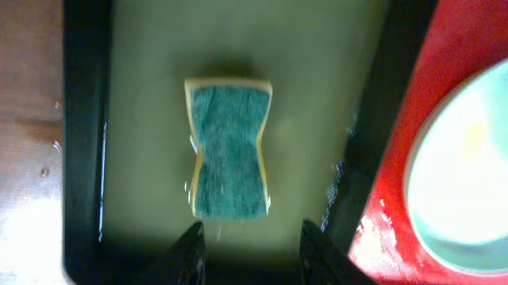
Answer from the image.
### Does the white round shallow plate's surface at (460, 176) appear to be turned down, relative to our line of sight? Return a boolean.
true

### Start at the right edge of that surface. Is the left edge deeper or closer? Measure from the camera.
closer

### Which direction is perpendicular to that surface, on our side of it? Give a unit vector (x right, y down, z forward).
x=0.10, y=0.28, z=-0.96

